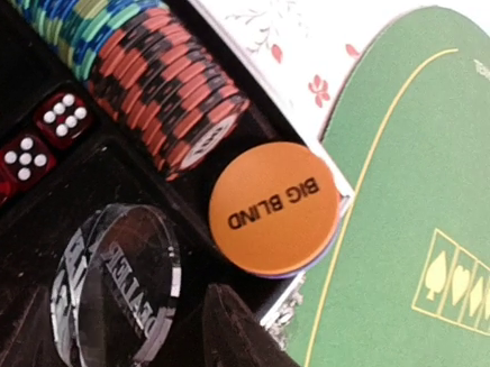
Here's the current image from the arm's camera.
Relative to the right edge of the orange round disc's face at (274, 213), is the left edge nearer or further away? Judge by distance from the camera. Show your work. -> Normal (right, down, forward): (-0.24, -0.31, -0.92)
Result: further away
